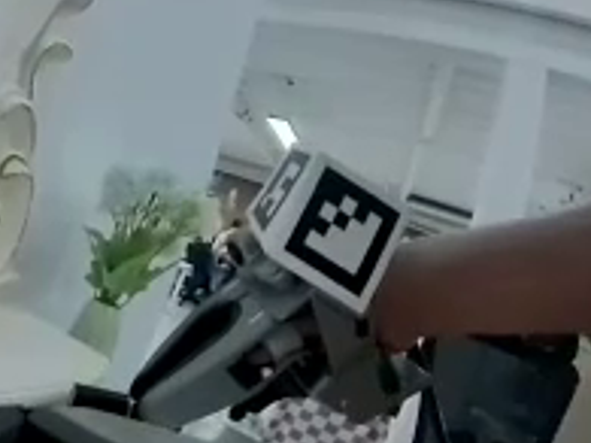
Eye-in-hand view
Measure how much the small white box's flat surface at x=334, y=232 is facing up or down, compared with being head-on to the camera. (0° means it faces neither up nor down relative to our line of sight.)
2 degrees up
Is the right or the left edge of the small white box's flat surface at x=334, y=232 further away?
the right edge
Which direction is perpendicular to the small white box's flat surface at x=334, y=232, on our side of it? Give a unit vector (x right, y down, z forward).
[0.35, -0.06, -0.93]
